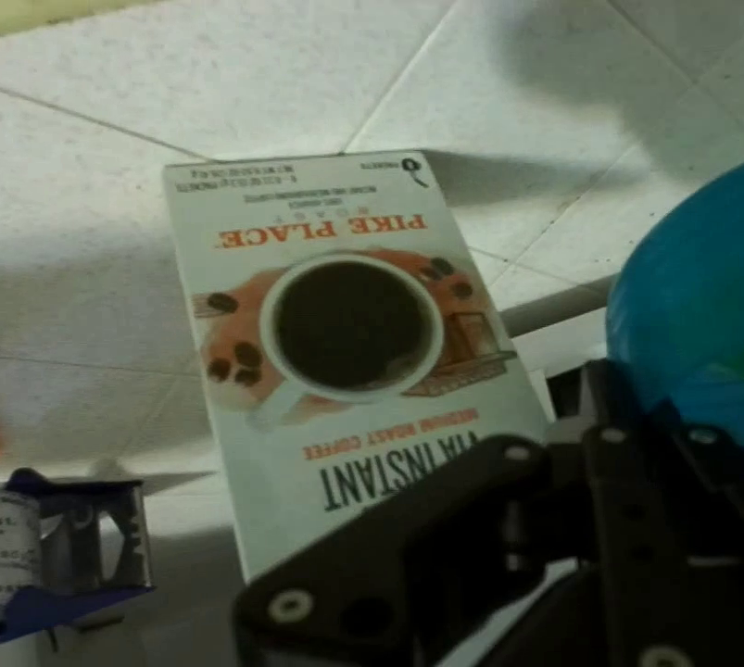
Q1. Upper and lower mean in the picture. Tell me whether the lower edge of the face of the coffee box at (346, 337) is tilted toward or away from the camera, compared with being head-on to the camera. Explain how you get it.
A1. Normal (right, down, forward): (0.10, -0.56, -0.82)
Result: Toward

